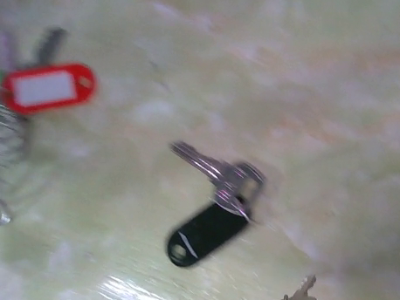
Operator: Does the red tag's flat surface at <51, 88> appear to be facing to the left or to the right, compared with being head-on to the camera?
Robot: Left.
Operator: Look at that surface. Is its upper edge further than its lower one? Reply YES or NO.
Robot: YES
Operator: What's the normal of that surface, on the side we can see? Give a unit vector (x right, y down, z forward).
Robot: x=-0.31, y=-0.16, z=-0.94
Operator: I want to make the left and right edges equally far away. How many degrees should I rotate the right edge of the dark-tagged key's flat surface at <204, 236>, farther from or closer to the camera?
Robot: Turn it 22 deg farther from the camera.
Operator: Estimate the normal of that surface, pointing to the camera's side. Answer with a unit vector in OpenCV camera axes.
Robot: x=-0.38, y=-0.19, z=-0.90
